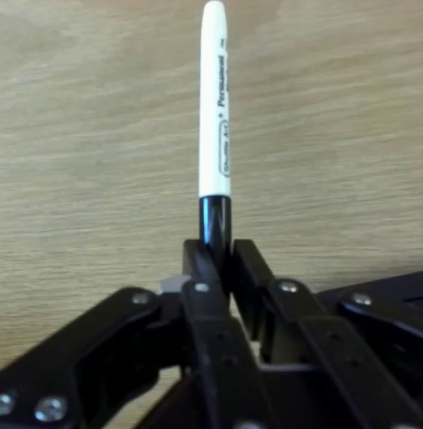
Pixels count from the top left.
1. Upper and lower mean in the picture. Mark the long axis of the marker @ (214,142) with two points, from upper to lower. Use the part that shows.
(211,0) and (216,271)
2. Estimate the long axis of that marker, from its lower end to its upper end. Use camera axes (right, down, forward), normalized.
x=-0.02, y=-0.99, z=0.15
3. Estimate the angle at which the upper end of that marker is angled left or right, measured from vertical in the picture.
1 degree left
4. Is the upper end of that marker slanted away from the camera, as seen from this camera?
Yes
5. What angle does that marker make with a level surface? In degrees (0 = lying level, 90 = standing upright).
17 degrees
